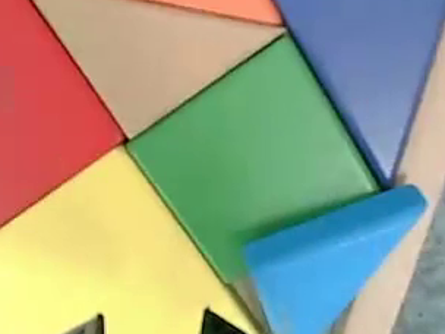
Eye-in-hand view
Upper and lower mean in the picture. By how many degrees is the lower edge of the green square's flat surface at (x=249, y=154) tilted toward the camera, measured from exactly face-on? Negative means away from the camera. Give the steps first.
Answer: Normal (right, down, forward): [0.06, 0.36, -0.93]
Result: -20
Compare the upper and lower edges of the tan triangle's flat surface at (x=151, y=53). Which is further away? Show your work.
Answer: Normal (right, down, forward): [0.05, 0.31, -0.95]
Result: Lower
